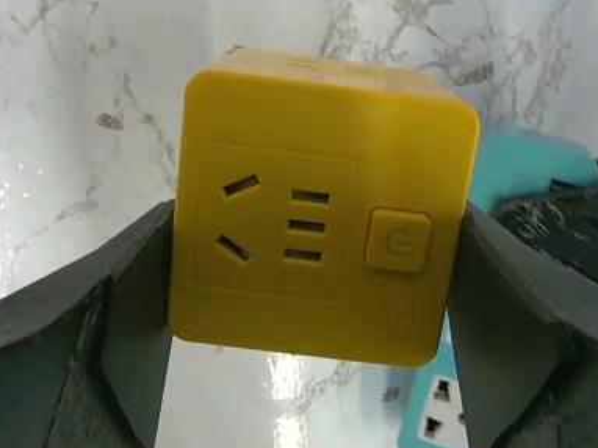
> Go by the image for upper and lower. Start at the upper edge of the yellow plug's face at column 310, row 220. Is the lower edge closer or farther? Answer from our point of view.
farther
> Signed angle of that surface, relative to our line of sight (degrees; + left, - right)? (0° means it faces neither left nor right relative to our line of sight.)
1
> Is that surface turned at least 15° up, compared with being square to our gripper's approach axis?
yes
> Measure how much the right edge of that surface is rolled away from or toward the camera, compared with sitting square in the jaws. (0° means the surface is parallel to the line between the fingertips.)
0°
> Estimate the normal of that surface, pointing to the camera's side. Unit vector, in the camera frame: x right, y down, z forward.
(-0.04, 0.32, -0.95)
